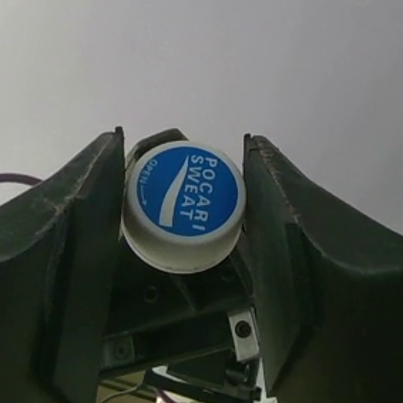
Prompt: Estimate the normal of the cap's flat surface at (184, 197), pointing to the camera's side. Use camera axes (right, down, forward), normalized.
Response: (-0.03, -0.50, -0.86)

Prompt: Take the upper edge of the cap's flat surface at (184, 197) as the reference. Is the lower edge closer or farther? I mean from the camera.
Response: closer

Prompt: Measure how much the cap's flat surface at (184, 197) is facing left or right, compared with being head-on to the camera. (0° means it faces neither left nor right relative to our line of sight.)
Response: left by 3 degrees

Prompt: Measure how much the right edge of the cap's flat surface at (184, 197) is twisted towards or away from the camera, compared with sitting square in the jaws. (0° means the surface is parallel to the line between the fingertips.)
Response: towards the camera by 3 degrees

